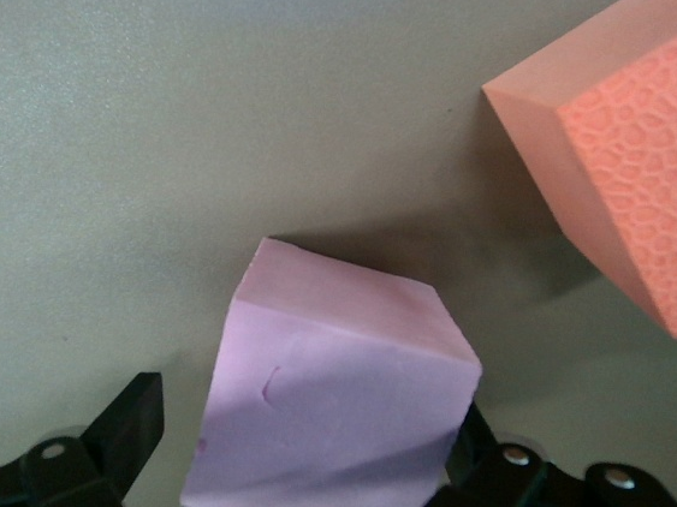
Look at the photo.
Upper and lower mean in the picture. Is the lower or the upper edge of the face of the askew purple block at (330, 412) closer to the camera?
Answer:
upper
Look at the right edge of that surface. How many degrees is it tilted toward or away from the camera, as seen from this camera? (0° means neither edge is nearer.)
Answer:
away by 1 degree
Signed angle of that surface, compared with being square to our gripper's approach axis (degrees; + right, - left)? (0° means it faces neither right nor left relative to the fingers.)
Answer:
0
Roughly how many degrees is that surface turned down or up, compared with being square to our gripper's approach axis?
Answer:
down by 10 degrees
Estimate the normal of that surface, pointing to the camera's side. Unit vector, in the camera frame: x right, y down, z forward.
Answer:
x=0.03, y=0.31, z=-0.95
